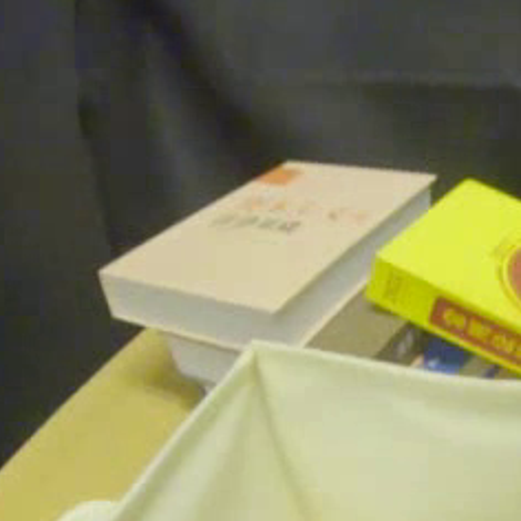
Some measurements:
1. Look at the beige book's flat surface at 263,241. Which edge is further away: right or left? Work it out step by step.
Normal (right, down, forward): [-0.13, -0.91, -0.40]
Result: the left edge
